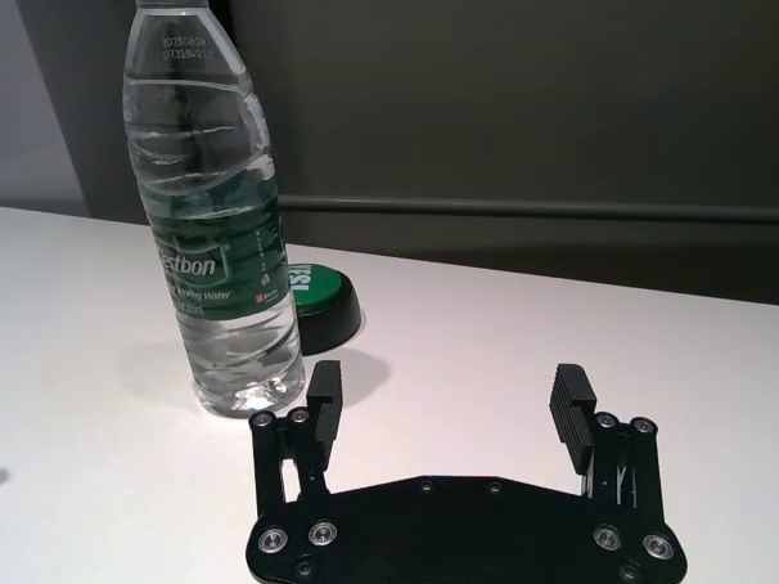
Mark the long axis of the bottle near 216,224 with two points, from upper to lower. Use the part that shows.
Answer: 169,0 and 257,413
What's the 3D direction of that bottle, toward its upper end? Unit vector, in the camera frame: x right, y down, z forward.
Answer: x=-0.04, y=-0.89, z=-0.46
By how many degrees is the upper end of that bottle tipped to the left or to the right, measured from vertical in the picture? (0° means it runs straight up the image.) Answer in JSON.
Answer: {"direction": "left", "degrees": 12}
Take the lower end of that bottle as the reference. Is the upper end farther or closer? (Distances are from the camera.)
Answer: Closer.
